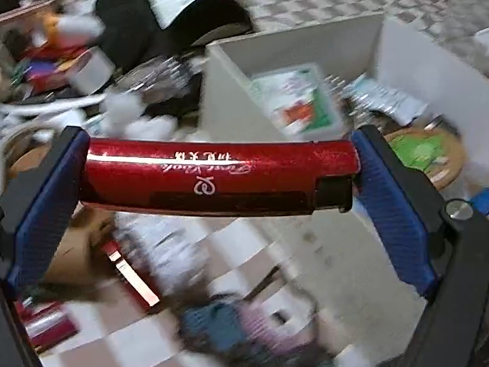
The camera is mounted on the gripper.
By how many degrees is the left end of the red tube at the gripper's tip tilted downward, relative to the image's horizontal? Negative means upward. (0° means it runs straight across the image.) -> 1
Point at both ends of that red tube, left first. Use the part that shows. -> (79, 177) and (360, 172)
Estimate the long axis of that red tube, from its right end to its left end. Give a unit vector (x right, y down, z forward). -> x=-1.00, y=0.03, z=-0.03
